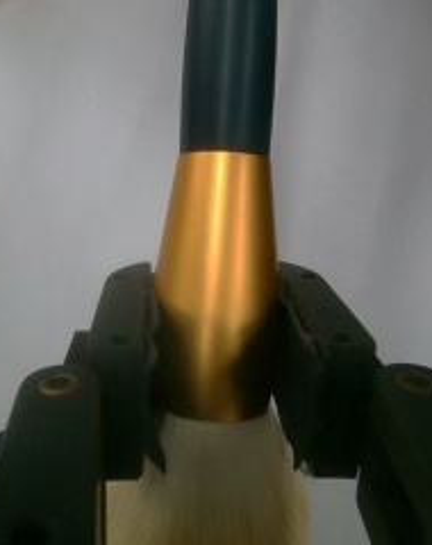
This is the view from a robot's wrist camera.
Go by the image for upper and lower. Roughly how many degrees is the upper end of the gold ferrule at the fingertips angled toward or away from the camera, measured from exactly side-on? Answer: 4° toward the camera
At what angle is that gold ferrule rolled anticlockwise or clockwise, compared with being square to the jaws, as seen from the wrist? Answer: 2° clockwise
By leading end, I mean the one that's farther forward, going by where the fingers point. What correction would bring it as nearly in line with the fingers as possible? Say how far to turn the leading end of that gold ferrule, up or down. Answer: Turn it 75° down
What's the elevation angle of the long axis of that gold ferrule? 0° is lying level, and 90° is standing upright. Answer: 19°
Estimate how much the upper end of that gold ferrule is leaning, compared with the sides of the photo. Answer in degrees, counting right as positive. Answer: 3
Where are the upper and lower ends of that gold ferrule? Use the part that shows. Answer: (224, 153) and (212, 421)
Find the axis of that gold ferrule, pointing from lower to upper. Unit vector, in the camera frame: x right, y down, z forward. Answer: (0.04, -1.00, -0.04)
